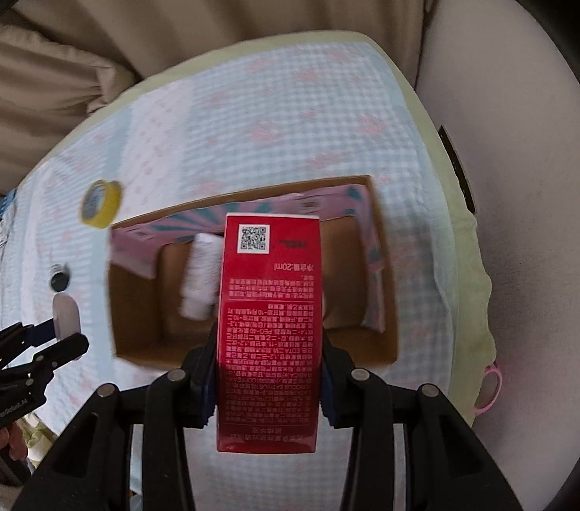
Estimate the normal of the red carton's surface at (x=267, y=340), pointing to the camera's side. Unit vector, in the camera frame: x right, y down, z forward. x=0.11, y=-0.26, z=-0.96
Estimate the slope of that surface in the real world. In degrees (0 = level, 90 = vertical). 16°.
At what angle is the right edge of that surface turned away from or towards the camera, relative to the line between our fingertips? Away by 1°.
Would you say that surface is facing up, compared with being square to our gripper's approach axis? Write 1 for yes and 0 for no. 1
